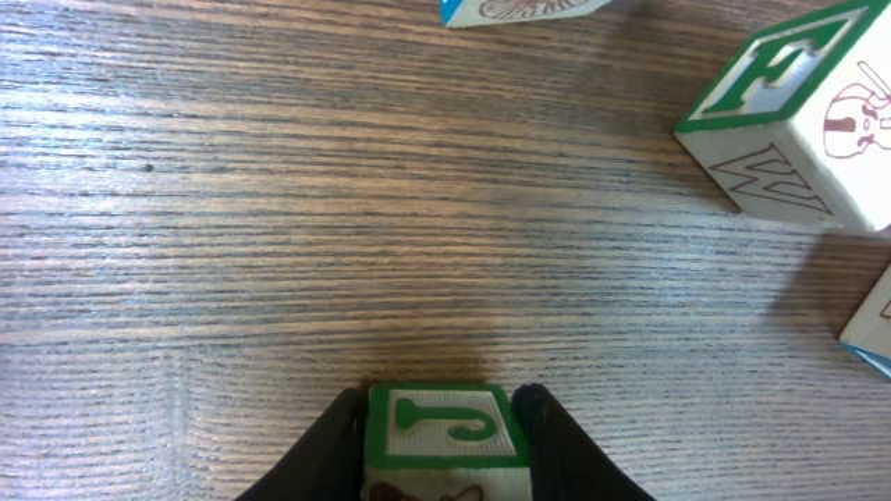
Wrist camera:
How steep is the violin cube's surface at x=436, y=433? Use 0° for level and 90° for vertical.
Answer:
89°.
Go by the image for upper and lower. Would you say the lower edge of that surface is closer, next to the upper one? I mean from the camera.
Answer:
Yes.
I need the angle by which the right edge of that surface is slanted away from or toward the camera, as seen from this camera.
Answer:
7° away.
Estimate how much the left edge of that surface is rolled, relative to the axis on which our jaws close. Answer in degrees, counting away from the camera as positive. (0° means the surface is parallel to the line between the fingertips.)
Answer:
-4
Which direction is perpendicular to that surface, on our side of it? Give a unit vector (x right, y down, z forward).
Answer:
(0.07, -0.98, -0.21)
